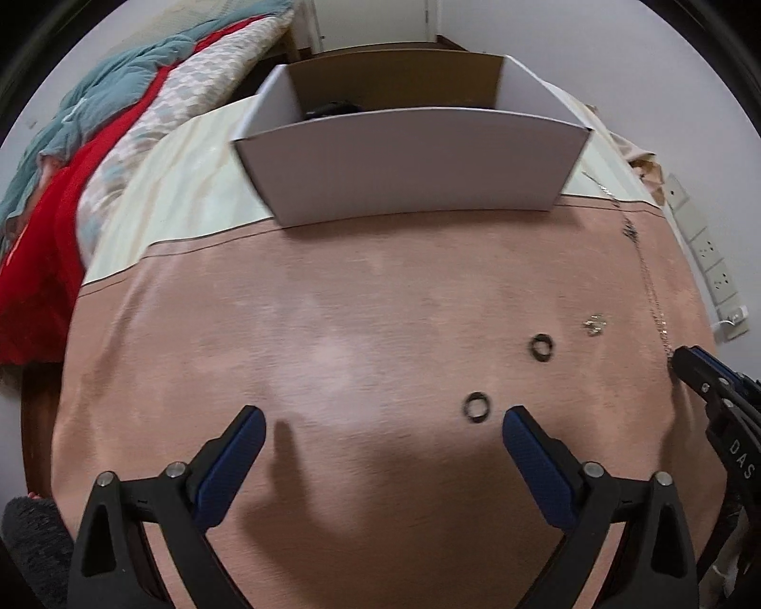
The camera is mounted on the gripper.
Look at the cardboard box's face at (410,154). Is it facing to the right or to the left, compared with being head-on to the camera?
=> to the right
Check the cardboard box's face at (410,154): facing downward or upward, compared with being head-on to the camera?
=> downward
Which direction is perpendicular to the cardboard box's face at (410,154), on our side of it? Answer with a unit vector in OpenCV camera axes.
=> (0.10, 0.91, -0.40)
